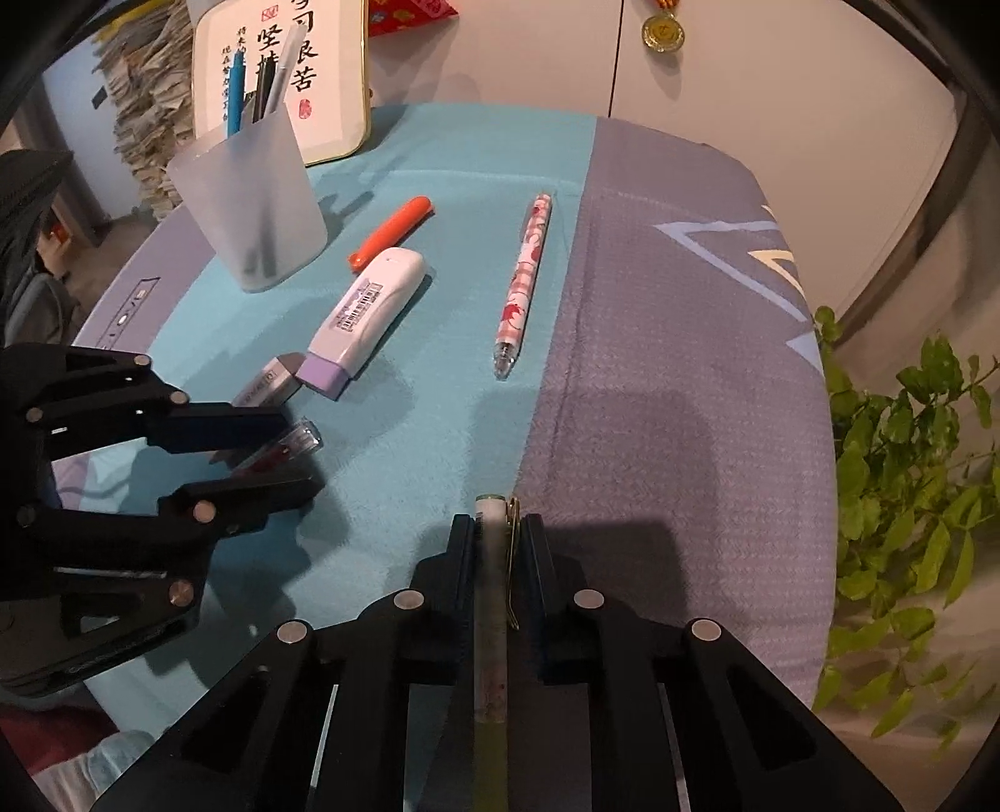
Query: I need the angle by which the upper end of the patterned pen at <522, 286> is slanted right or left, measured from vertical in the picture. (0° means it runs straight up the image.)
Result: Right by 14°
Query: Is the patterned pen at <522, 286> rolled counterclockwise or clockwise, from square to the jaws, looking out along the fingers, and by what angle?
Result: Clockwise by 15°
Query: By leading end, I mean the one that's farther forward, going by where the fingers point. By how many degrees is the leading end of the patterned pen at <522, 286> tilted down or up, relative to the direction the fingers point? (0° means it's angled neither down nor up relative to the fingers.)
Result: Up by 51°
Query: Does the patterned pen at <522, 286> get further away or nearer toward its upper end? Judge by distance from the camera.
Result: Further away
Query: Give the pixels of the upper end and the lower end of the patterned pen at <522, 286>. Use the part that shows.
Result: <545, 193> and <498, 379>
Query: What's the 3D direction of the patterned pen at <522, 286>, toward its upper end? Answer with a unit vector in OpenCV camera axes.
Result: x=0.21, y=-0.87, z=0.44
